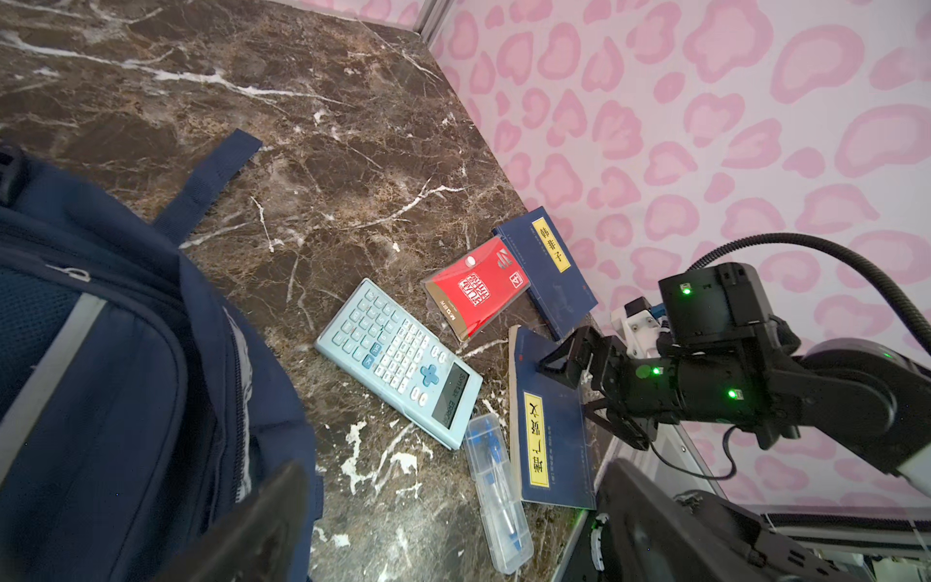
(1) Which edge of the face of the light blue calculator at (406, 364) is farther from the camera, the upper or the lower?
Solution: The upper edge.
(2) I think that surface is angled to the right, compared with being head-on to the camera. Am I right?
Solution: Yep.
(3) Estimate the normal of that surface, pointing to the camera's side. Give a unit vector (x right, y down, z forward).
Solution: (0.62, -0.39, -0.68)
